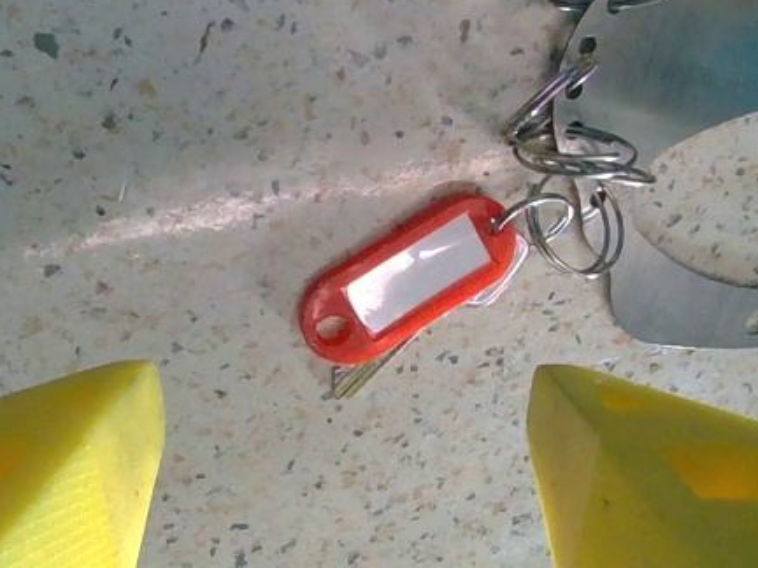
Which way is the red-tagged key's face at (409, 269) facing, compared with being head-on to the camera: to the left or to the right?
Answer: right
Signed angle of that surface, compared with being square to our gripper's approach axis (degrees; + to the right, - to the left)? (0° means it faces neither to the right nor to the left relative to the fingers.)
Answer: 15
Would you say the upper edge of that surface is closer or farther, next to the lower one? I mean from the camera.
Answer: closer
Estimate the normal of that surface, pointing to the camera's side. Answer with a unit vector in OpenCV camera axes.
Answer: x=0.29, y=0.49, z=-0.82
